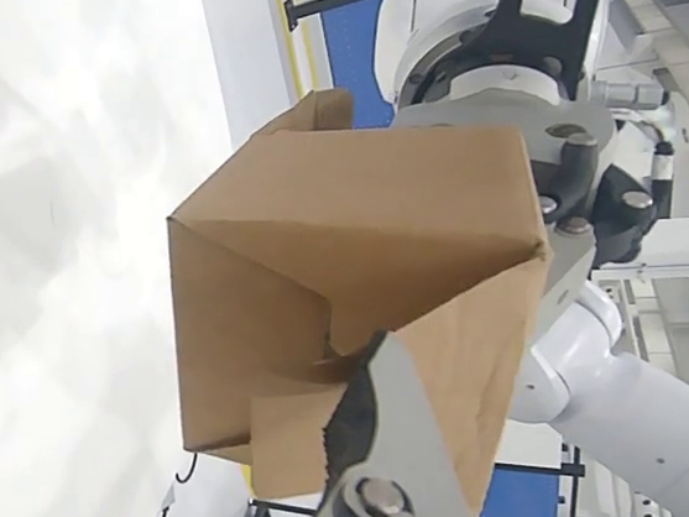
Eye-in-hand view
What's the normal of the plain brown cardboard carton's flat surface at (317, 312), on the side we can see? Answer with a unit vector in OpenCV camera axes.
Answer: [-0.15, 0.43, -0.89]
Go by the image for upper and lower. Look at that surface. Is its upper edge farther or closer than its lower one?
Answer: closer
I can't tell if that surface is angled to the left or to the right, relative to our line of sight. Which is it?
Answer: to the left
